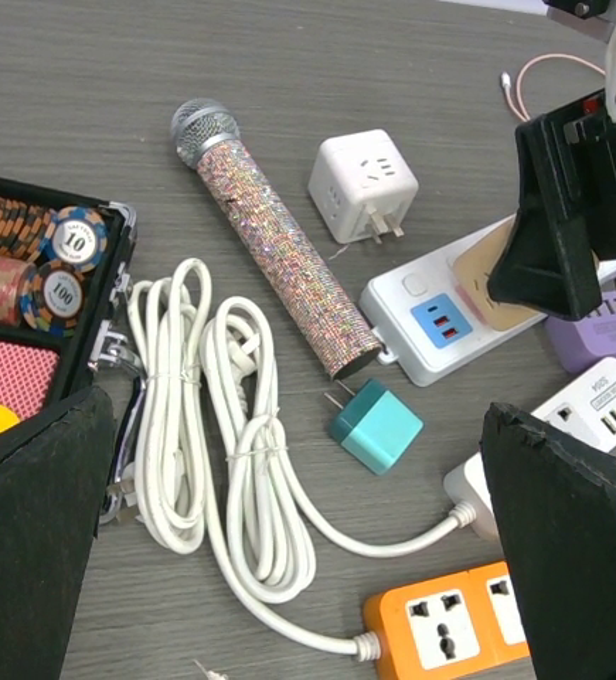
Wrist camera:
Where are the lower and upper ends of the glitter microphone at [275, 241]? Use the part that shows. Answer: [361, 367] and [182, 105]
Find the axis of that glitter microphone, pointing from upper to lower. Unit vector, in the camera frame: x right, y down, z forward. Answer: x=0.53, y=0.80, z=-0.28
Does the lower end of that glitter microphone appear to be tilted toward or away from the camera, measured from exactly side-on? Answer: toward the camera
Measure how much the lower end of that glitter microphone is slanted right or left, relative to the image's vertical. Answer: right by 34°
